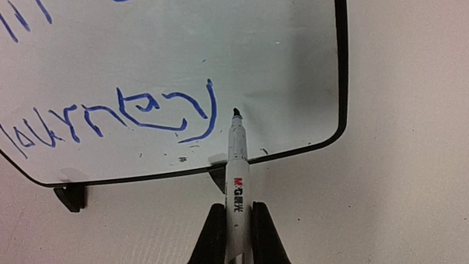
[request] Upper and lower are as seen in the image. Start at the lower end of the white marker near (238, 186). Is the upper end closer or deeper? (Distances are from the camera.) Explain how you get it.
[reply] Ends: upper (237, 108); lower (239, 263)
Axis, lower to upper (right, down, forward): (0.00, -0.67, 0.74)
Result: Deeper.
